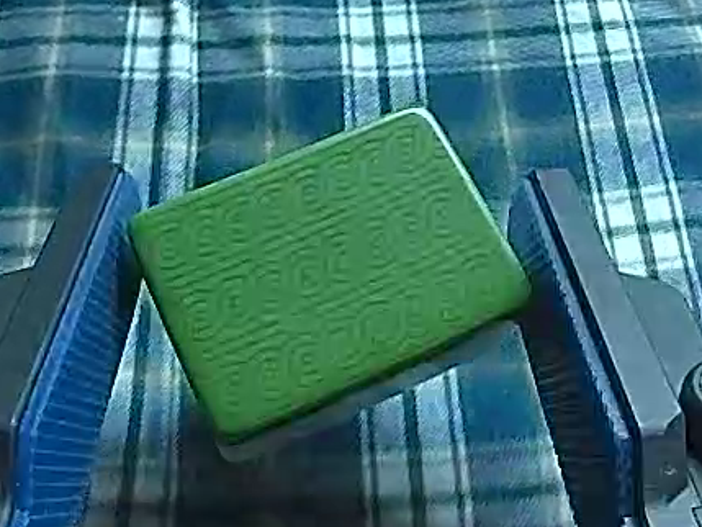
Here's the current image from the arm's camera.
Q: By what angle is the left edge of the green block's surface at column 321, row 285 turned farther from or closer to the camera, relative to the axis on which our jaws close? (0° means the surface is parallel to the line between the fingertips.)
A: 2 degrees farther from the camera
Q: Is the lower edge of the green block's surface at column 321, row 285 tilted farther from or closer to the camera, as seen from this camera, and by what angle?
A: 19 degrees closer to the camera
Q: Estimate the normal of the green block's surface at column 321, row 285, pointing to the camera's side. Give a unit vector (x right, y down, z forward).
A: [0.01, -0.35, -0.94]
